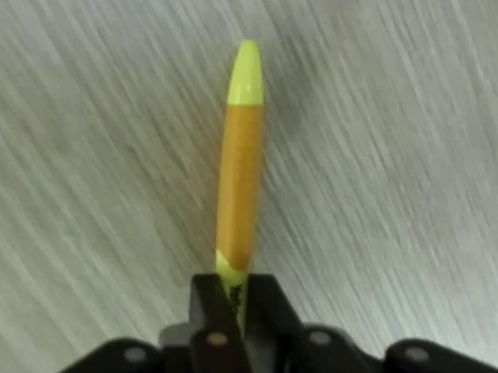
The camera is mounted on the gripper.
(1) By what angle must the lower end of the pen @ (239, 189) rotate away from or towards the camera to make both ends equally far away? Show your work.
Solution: Ends: lower (228, 329); upper (250, 40)
Axis, upper to lower (right, down, forward): (-0.07, 0.98, 0.18)
Result: turn it 11° towards the camera
